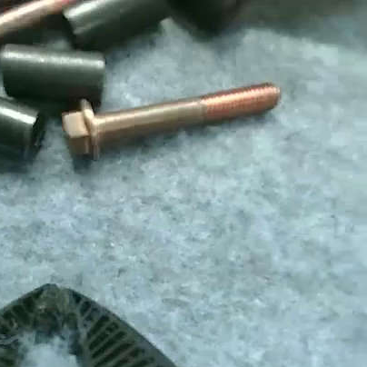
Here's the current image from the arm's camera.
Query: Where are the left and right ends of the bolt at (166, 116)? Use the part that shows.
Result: (65, 137) and (280, 93)
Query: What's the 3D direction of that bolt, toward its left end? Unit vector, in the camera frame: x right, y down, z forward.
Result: [-0.92, 0.19, -0.33]
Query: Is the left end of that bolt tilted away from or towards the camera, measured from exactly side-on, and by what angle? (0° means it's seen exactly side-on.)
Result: 20° towards
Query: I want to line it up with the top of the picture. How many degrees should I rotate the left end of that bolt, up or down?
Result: Turn it 11° up
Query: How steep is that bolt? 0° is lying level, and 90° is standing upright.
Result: 6°
